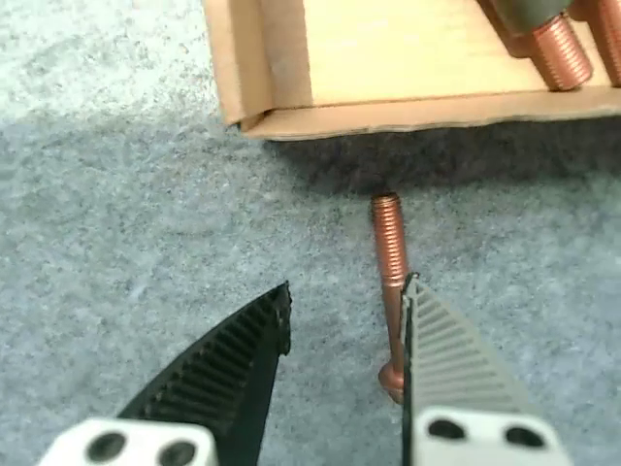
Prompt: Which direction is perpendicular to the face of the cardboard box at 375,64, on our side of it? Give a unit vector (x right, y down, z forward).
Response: x=0.02, y=0.24, z=-0.97

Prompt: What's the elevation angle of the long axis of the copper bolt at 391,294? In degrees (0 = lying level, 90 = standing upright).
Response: 1 degree

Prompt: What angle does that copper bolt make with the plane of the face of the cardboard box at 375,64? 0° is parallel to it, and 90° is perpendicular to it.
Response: 1 degree

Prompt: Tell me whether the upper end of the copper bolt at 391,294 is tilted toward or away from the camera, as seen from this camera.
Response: Toward the camera

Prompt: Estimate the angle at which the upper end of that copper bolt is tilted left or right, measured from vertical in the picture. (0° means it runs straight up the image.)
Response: 1 degree left

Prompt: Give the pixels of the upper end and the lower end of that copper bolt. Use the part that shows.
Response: 390,193 and 393,402

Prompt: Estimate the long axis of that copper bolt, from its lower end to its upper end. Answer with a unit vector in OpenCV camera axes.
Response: x=-0.06, y=-0.96, z=-0.27

